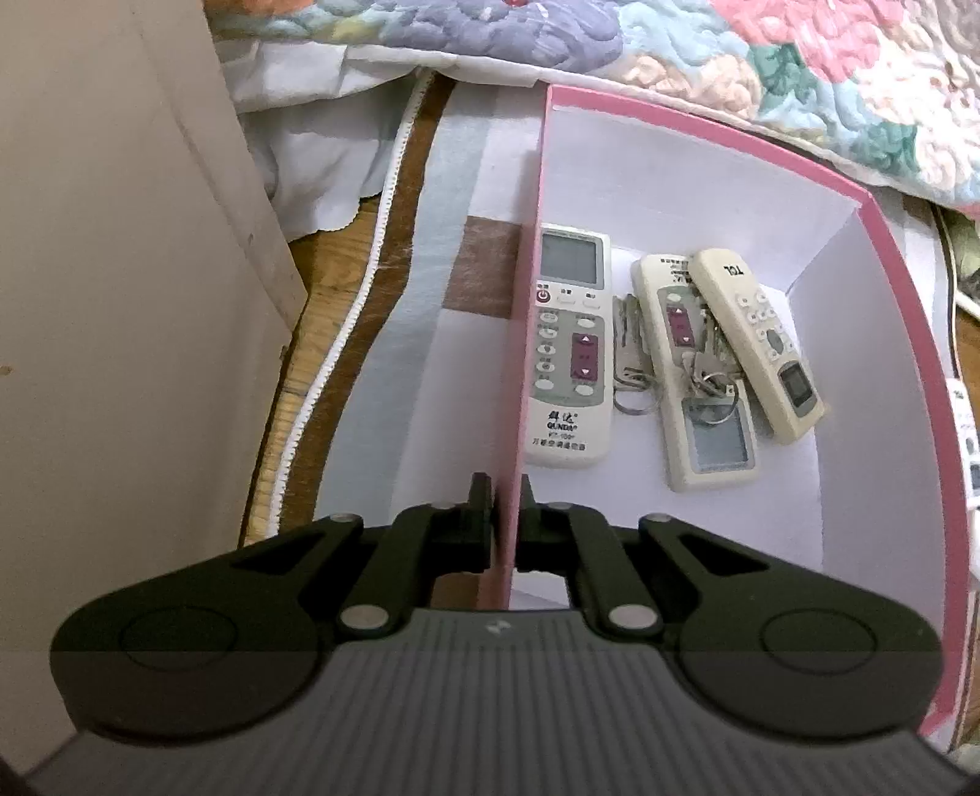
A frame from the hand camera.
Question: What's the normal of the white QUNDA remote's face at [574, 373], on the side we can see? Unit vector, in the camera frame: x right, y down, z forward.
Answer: x=0.11, y=-0.38, z=-0.92

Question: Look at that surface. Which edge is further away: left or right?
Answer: right

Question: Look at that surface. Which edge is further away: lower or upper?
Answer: upper

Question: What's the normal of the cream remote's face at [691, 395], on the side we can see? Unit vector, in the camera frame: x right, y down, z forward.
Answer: x=0.07, y=-0.37, z=-0.93

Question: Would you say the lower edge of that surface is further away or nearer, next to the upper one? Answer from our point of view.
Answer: nearer

